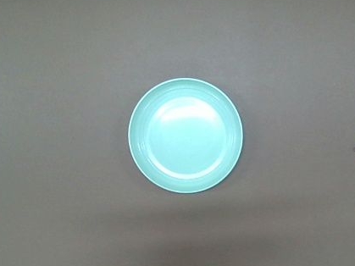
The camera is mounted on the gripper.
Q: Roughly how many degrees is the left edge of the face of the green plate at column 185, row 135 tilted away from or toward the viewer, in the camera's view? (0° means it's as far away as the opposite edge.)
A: 3° away from the viewer.
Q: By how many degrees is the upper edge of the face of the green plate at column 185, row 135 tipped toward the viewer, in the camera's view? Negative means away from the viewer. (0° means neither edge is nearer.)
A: 0
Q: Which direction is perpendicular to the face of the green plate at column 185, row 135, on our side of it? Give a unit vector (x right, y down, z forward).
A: [-0.08, -0.01, -1.00]
